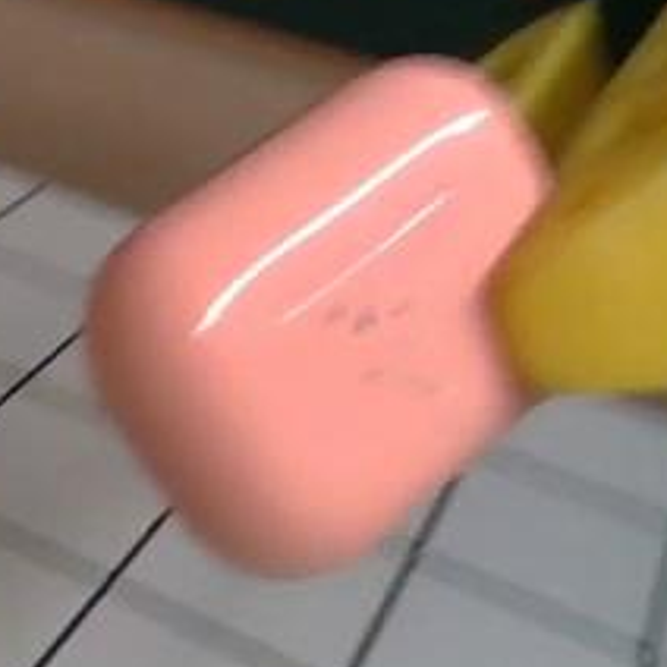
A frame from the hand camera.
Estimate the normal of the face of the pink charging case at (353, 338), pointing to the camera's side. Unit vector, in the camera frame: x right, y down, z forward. [0.55, -0.05, -0.84]
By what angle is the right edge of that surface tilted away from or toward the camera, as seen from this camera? Away by 34°.
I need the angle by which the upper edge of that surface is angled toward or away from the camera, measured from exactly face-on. Away by 3°.
